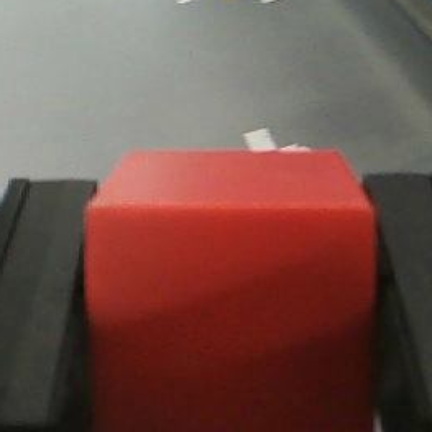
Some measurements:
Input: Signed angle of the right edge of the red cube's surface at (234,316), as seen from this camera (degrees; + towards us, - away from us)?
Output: -4
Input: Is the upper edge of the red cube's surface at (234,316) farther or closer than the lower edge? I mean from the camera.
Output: closer
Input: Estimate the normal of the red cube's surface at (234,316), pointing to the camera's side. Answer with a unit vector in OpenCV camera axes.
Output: [0.05, 0.40, -0.92]
